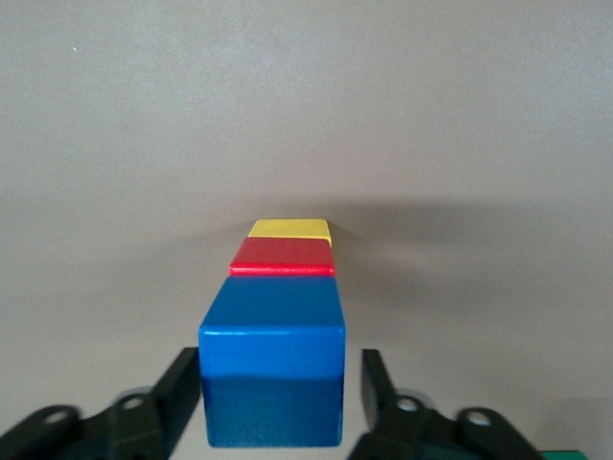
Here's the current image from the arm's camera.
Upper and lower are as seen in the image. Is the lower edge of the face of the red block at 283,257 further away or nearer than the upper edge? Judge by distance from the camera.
Nearer
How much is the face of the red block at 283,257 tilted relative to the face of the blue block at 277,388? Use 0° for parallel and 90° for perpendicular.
88 degrees
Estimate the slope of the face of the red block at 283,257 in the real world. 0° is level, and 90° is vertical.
90 degrees
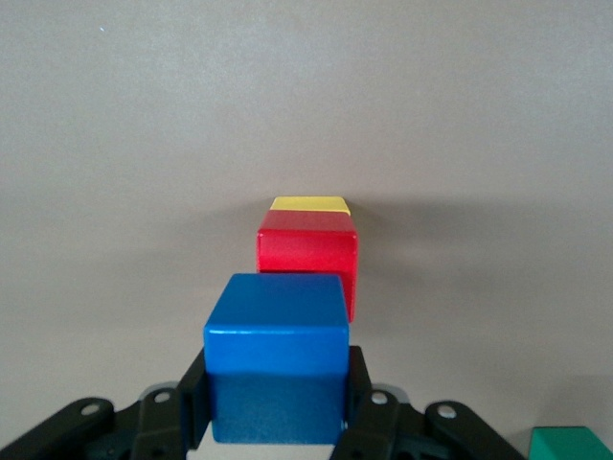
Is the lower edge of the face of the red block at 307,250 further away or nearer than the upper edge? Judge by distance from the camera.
Further away
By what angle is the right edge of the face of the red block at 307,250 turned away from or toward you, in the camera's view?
4 degrees toward
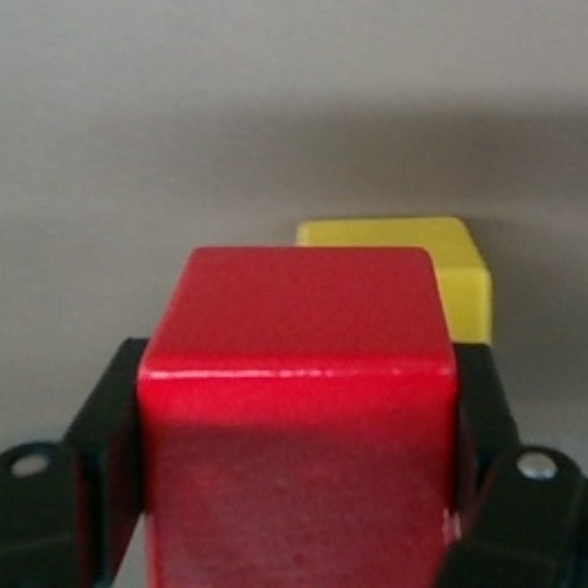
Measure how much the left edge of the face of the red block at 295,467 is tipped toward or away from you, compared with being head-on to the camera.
2 degrees away
